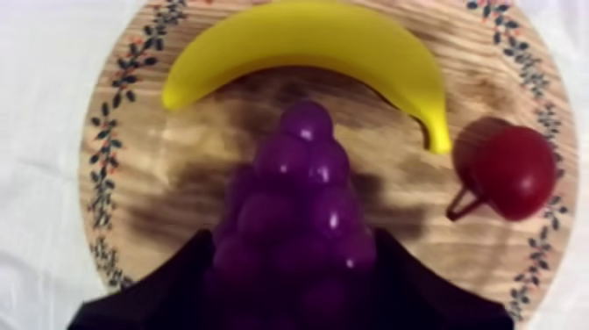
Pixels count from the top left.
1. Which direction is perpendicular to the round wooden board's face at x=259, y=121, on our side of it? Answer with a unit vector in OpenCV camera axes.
(-0.06, 0.12, -0.99)
